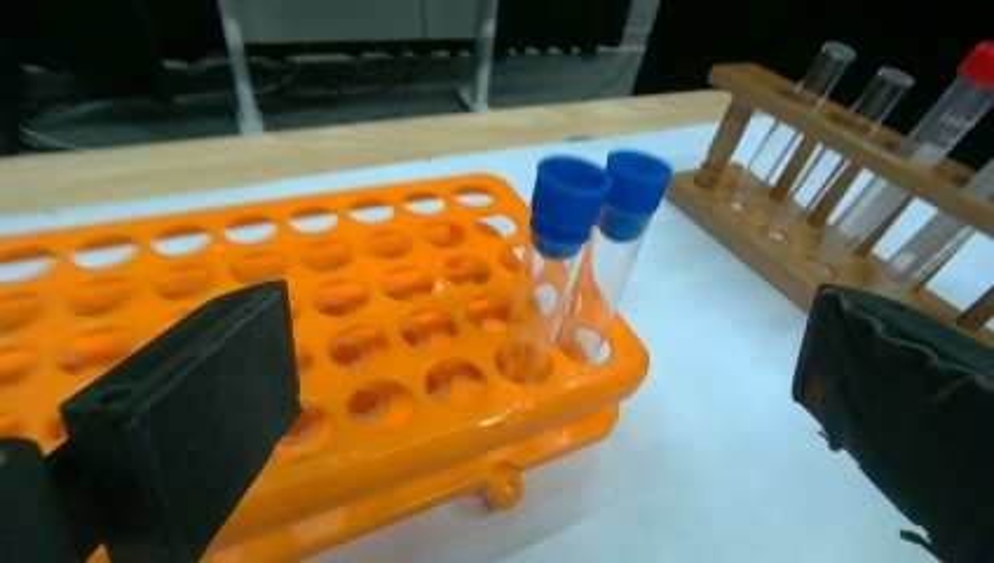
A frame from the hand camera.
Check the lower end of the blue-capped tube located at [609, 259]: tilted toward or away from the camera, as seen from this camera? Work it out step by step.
Ends: lower [572, 359]; upper [648, 154]
Axis, upper to lower (right, down, forward): x=-0.13, y=0.73, z=0.68
Result: Away from the camera
